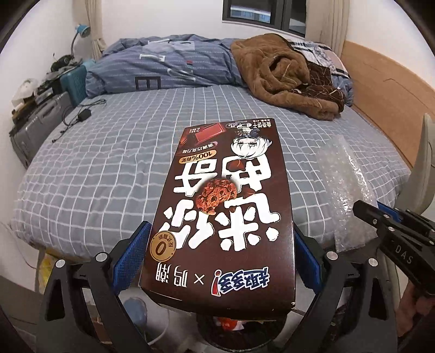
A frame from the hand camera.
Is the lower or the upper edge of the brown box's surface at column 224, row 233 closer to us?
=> Lower
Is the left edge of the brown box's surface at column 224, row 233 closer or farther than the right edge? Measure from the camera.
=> Farther
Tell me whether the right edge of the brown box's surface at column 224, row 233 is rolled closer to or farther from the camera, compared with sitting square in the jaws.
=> Closer
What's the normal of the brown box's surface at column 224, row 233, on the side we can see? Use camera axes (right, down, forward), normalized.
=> x=-0.22, y=-0.63, z=-0.74
